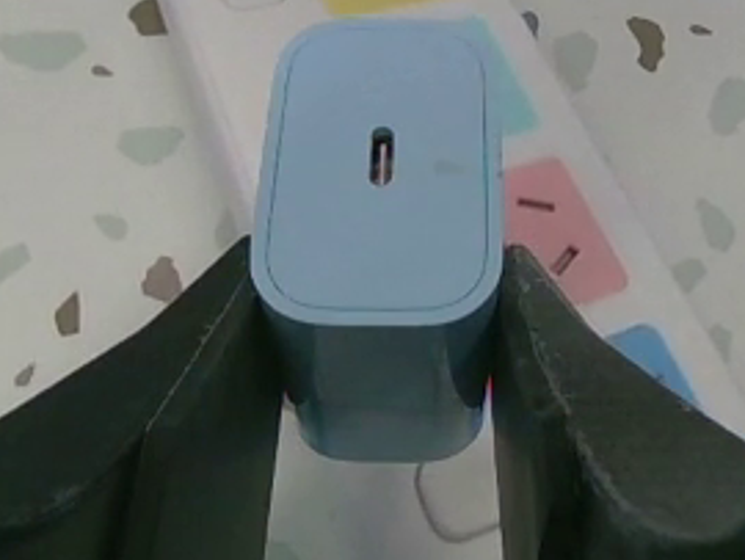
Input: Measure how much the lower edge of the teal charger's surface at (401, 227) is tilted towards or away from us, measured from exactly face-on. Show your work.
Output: Normal (right, down, forward): (-0.04, -0.45, -0.89)
Result: 29 degrees towards us
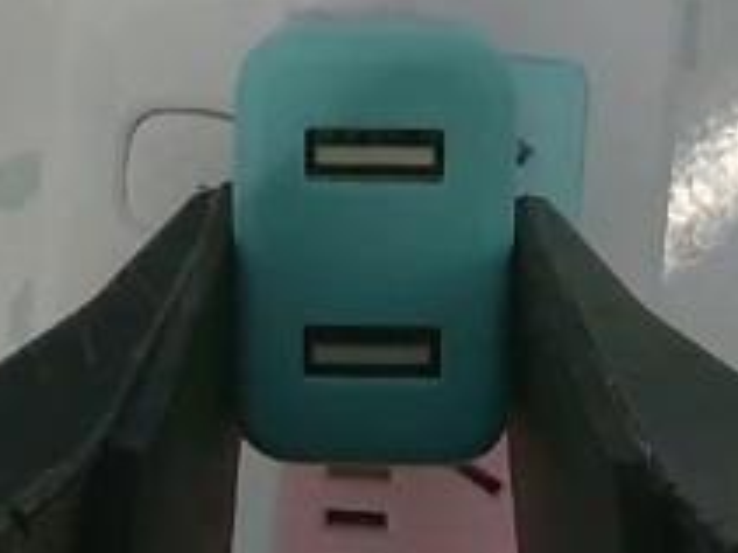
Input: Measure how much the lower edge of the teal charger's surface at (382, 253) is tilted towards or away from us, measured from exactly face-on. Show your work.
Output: Normal (right, down, forward): (-0.04, 0.05, -1.00)
Result: 2 degrees away from us
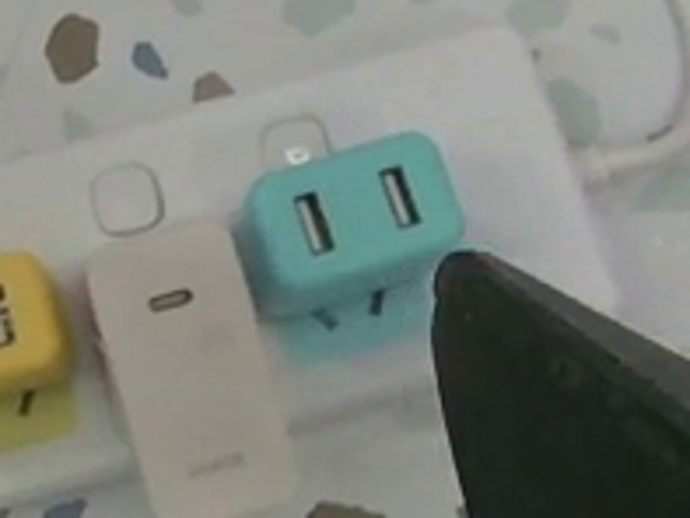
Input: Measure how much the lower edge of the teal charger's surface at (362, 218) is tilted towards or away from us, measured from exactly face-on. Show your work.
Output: Normal (right, down, forward): (0.13, -0.16, -0.98)
Result: 11 degrees towards us
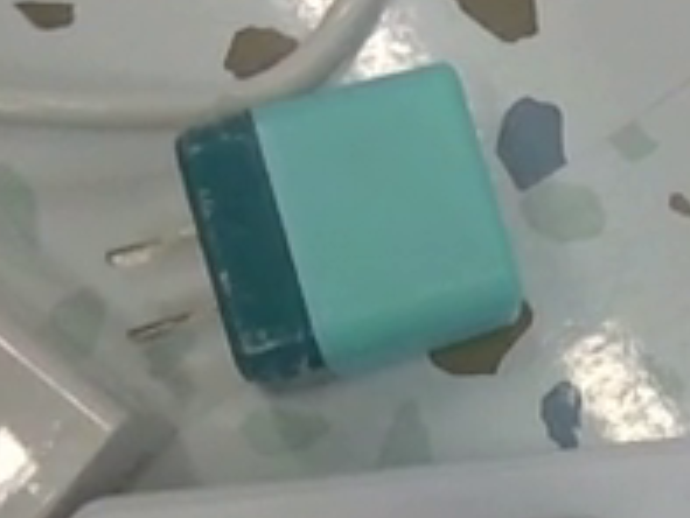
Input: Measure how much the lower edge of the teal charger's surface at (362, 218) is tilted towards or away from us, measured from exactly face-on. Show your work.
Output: Normal (right, down, forward): (-0.08, -0.24, -0.97)
Result: 16 degrees towards us
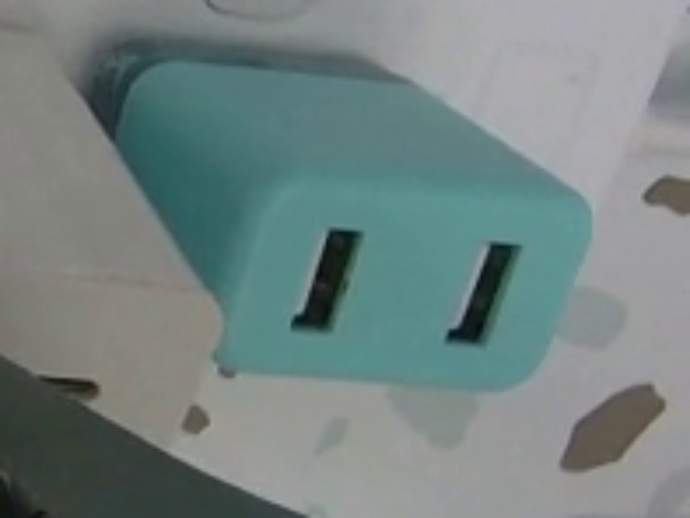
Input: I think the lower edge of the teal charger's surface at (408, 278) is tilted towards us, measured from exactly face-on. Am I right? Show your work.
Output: Normal (right, down, forward): (0.46, 0.43, -0.78)
Result: No
